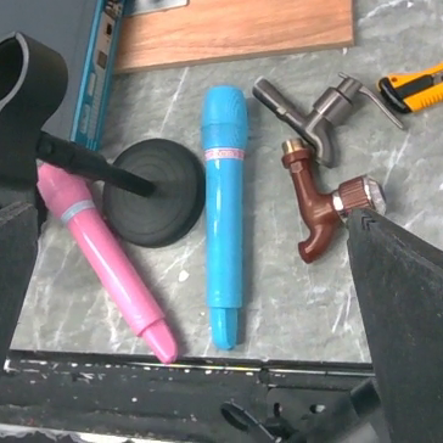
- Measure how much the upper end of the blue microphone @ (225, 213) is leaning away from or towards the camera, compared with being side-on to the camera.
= 4 degrees away from the camera.
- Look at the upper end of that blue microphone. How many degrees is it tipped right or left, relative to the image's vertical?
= 0 degrees.
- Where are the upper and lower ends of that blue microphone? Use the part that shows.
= (225, 85) and (225, 348)
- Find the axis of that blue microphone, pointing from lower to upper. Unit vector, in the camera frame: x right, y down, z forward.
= [0.00, -1.00, 0.06]
